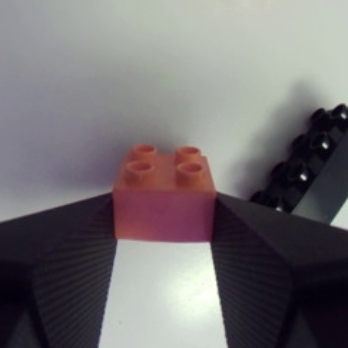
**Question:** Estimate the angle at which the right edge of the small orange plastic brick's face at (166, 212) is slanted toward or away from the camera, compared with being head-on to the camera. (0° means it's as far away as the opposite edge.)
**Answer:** 1° toward

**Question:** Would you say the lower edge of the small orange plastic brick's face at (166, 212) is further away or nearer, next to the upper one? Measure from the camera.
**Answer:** further away

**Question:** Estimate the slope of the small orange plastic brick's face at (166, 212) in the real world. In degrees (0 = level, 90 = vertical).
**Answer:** 18°

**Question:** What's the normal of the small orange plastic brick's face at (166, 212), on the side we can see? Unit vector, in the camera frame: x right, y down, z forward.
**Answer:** [0.00, 0.35, -0.94]

